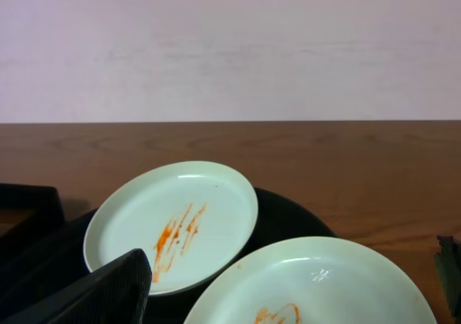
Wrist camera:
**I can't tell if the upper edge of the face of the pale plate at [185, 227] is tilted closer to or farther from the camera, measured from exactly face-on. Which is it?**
farther

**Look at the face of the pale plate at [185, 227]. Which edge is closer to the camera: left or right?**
right

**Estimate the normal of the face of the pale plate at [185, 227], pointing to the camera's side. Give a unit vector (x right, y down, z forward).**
[-0.18, -0.78, -0.60]

